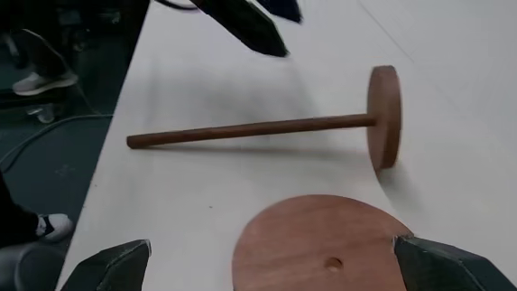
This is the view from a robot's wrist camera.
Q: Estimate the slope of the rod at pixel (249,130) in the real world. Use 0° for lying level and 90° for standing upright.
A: 8 deg
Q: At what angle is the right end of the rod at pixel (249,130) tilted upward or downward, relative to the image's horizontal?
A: 5 deg upward
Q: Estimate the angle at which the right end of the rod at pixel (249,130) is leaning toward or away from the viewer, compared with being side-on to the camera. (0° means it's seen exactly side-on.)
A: 7 deg toward the viewer
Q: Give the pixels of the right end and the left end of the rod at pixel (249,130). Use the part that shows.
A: (375,119) and (127,141)
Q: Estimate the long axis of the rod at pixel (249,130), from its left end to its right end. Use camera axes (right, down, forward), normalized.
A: x=0.99, y=-0.07, z=-0.09
